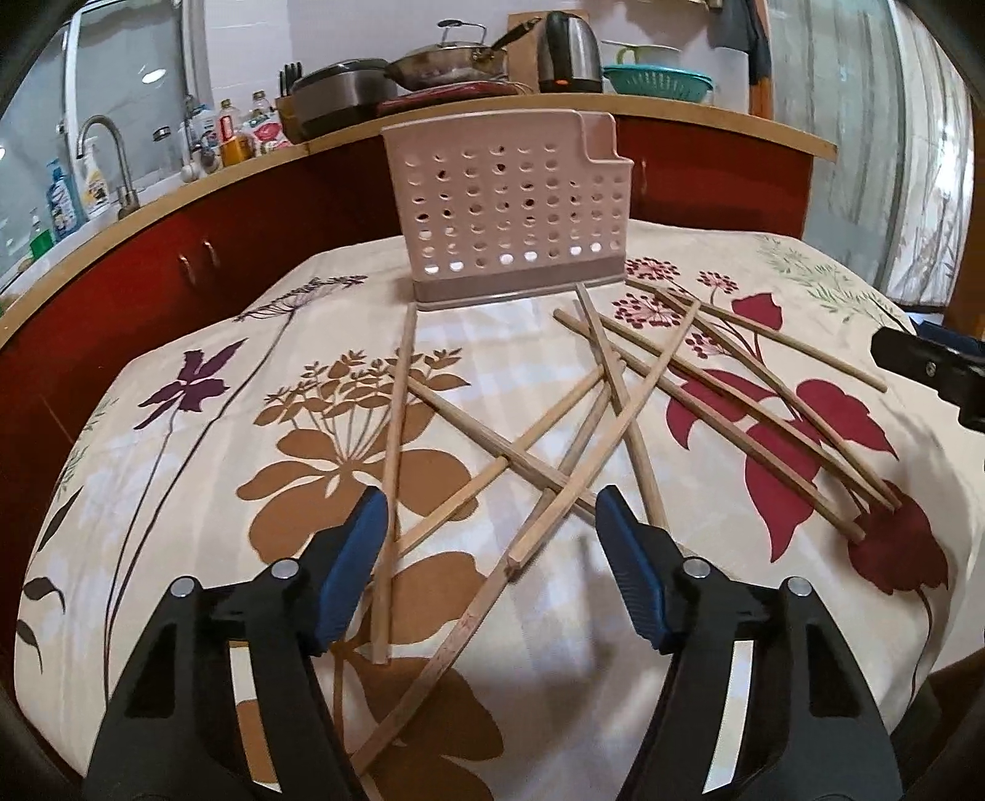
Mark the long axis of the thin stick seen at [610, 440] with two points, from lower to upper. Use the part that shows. [509, 567] and [698, 304]
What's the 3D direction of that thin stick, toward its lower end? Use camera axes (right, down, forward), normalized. x=-0.64, y=0.55, z=-0.54
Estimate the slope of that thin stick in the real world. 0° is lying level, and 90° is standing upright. 1°.
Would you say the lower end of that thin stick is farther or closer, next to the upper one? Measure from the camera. Closer.
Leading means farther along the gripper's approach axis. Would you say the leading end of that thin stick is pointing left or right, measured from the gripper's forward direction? Right.
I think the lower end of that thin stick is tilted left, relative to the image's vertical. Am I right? Yes.
